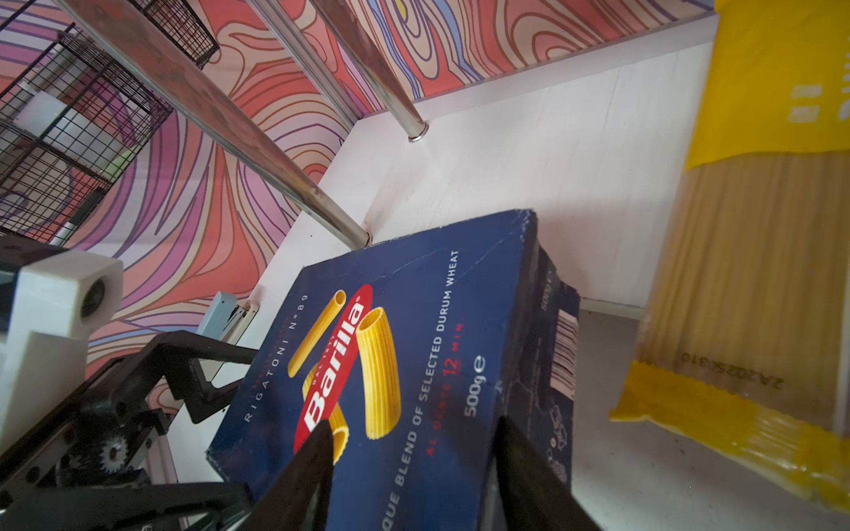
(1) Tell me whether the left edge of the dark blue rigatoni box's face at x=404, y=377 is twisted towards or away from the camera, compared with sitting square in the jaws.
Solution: away from the camera
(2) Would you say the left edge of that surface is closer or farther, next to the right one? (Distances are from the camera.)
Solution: farther
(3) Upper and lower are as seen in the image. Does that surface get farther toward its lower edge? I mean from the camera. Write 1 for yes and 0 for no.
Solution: 0
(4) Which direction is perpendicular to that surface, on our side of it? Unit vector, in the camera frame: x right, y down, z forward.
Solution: (-0.61, -0.54, -0.58)
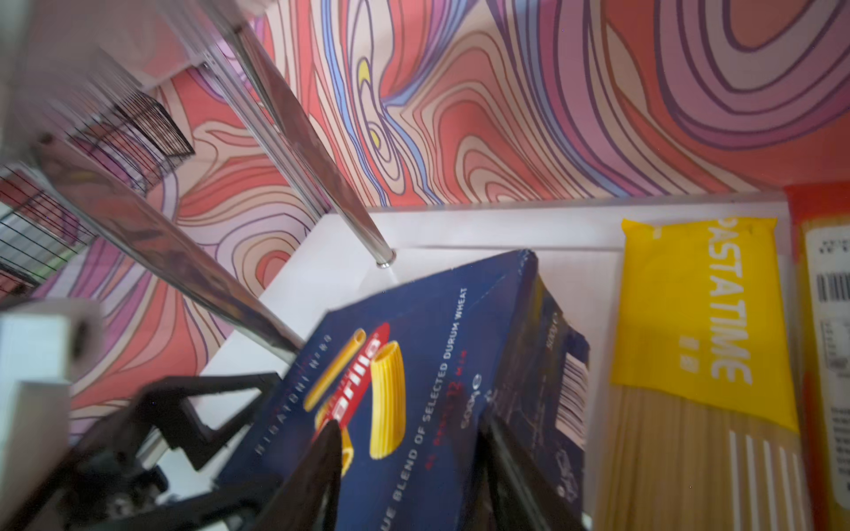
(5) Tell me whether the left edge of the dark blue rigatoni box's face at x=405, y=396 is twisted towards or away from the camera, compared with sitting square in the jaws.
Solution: away from the camera
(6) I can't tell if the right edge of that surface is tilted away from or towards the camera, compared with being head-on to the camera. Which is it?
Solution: towards the camera
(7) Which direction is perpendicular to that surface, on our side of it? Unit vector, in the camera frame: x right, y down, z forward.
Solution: (-0.66, -0.63, -0.42)
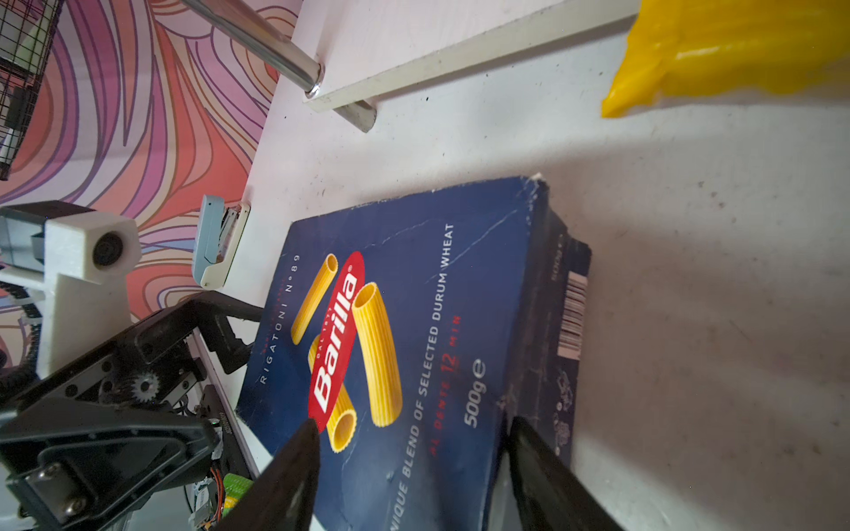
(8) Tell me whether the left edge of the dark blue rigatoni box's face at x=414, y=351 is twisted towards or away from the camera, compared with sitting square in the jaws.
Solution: away from the camera
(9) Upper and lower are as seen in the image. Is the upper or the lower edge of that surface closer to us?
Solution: the lower edge
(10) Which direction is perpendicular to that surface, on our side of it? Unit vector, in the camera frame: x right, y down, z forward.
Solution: (-0.65, -0.30, -0.70)
